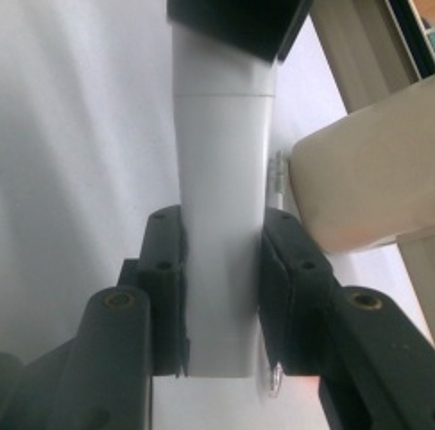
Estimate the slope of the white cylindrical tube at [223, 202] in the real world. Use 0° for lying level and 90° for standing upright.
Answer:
28 deg
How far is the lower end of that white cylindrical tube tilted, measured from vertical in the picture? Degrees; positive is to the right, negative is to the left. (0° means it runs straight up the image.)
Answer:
-1
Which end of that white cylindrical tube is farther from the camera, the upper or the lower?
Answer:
lower
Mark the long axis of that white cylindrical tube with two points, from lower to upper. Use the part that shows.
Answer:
[221, 376] and [225, 23]
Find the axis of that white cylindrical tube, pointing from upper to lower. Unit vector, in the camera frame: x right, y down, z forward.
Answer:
x=0.00, y=0.96, z=0.28
